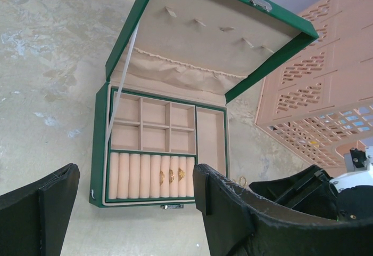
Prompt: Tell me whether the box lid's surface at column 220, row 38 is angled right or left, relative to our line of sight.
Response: Right.

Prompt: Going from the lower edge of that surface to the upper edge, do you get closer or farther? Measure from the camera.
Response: Closer.

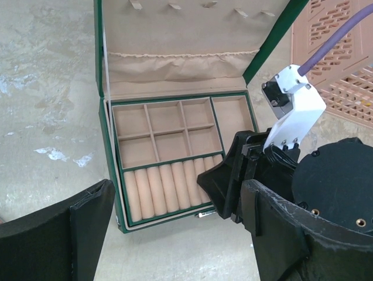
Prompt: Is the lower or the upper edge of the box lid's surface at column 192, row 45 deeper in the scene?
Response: The lower edge.

